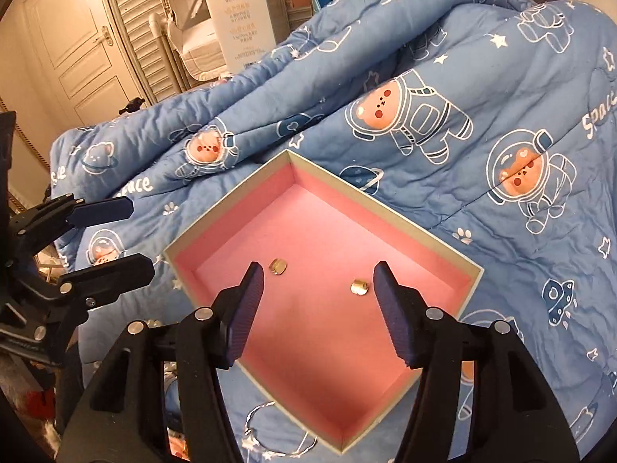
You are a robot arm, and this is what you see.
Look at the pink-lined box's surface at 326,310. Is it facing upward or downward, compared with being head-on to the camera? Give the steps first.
Normal (right, down, forward): [-0.16, -0.49, -0.86]
Result: Upward

